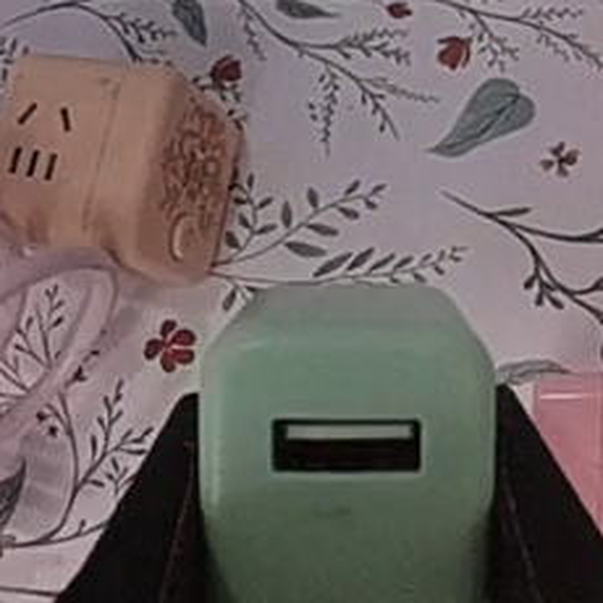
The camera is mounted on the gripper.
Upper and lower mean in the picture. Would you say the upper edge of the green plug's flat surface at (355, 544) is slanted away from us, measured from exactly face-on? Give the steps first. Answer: Normal (right, down, forward): x=-0.01, y=0.10, z=-1.00
Result: No
